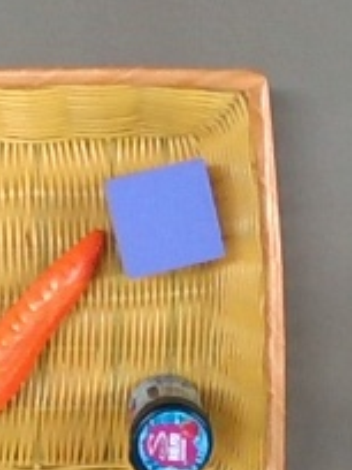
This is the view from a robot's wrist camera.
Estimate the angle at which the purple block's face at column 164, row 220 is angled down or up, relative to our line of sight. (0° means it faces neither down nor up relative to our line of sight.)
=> 0°
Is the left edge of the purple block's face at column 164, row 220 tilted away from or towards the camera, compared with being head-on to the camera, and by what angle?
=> 3° towards the camera
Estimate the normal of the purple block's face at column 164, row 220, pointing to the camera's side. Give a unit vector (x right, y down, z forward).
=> [0.07, 0.02, -1.00]
